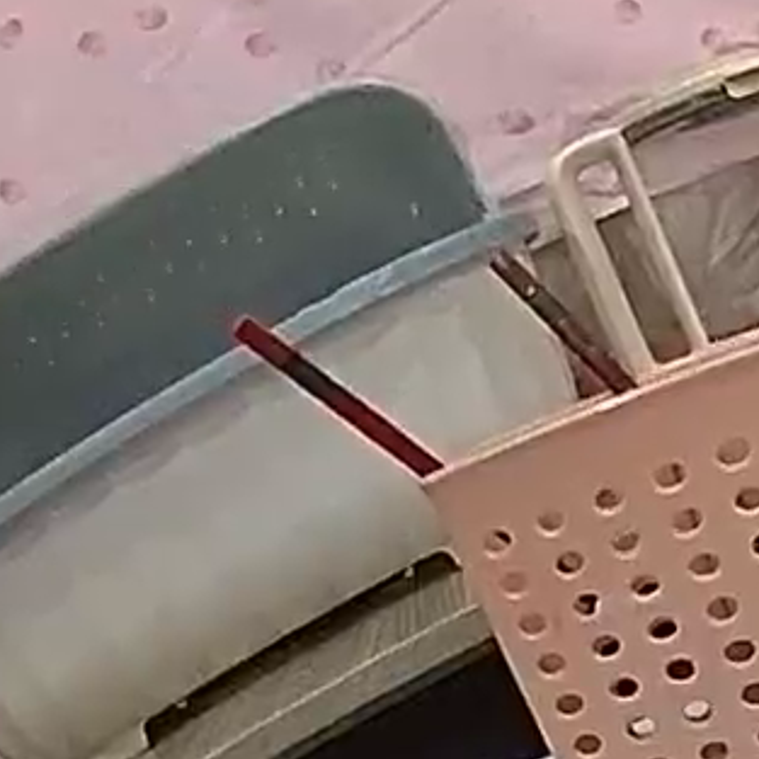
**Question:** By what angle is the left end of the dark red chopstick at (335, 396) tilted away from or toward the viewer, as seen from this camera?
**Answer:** 1° toward.

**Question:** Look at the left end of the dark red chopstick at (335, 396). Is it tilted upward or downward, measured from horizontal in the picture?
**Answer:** Up.

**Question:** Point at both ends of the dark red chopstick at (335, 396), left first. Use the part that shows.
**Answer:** (235, 322) and (436, 473)

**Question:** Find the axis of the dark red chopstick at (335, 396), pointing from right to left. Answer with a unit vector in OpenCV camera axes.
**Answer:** [-0.77, -0.64, -0.03]

